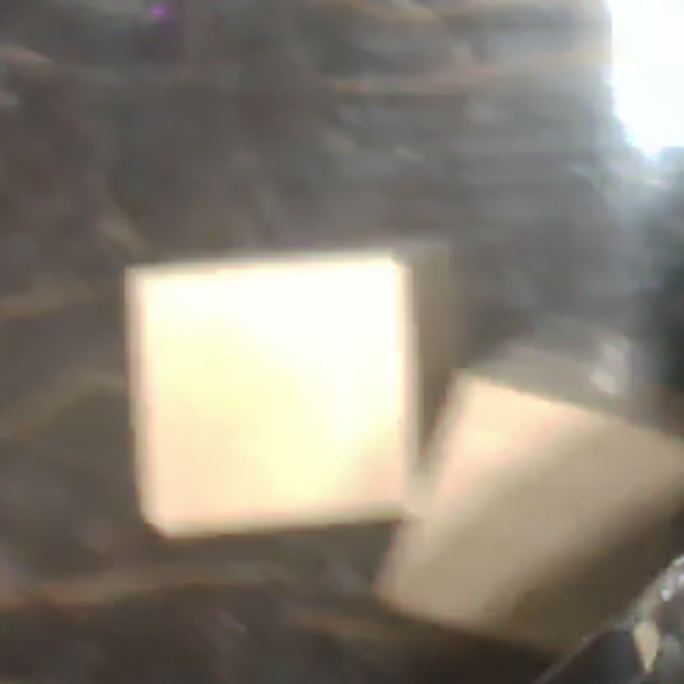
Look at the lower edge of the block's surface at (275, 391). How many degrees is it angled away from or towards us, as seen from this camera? away from us by 11°
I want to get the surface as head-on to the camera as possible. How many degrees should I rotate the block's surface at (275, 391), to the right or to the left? turn it to the right by 19°
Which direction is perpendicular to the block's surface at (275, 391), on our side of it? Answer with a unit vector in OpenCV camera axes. [-0.28, 0.14, -0.95]
